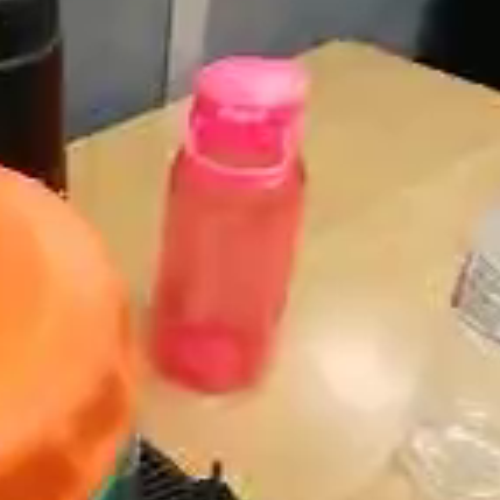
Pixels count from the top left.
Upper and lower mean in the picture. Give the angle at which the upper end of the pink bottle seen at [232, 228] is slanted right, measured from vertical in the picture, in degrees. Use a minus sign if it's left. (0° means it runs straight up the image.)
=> 8
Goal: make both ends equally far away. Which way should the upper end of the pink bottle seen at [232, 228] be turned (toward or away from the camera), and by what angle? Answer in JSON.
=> {"turn": "away", "degrees": 32}
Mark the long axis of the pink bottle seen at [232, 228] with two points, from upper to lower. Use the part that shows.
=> [256, 59] and [209, 391]
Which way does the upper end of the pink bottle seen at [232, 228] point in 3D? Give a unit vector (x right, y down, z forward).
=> (0.12, -0.84, -0.53)
